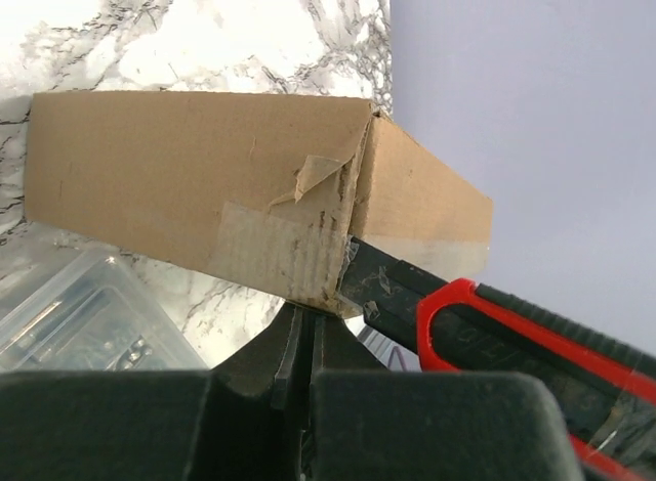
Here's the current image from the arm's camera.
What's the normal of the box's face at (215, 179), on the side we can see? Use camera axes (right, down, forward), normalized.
x=-0.47, y=-0.04, z=-0.88

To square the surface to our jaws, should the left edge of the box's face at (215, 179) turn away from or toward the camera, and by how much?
turn it 27 degrees toward the camera

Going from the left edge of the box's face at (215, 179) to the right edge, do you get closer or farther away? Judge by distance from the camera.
closer

